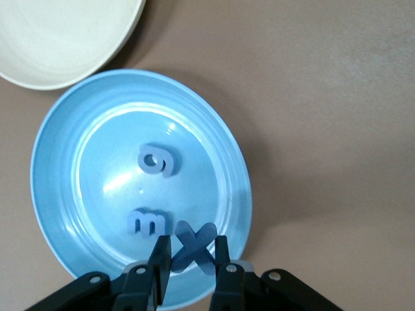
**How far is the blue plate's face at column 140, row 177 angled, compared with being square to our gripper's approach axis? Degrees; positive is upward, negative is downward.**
0

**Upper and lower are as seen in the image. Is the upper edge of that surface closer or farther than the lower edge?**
Closer

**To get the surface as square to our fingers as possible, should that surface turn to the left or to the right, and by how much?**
Turn it right by 16 degrees

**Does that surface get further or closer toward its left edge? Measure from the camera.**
Further

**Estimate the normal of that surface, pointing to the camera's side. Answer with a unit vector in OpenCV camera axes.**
(-0.27, 0.12, -0.96)

